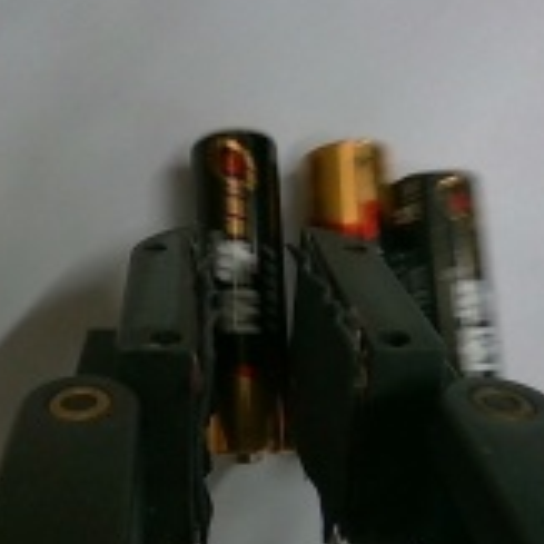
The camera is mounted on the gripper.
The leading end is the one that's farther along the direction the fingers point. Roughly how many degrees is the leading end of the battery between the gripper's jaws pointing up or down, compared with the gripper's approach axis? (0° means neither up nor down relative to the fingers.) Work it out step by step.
Ends: upper (238, 130); lower (252, 458)
Axis, lower to upper (right, down, forward): x=-0.05, y=-0.98, z=0.18
Fingers: x=-0.12, y=-0.31, z=0.94
Result: 61 degrees up
